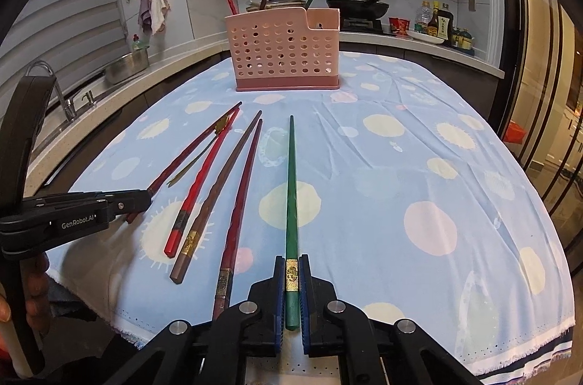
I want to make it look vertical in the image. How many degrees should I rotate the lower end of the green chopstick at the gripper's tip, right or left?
0°

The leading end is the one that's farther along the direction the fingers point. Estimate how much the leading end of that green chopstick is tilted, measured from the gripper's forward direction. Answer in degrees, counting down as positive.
-31

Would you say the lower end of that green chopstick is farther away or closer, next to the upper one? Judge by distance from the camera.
closer

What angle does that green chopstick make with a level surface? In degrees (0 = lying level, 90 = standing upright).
3°

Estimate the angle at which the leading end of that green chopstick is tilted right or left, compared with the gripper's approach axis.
0°

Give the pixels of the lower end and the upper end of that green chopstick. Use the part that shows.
(x=292, y=330) and (x=291, y=115)

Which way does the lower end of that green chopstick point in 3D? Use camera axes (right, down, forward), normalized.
x=0.00, y=0.67, z=-0.74

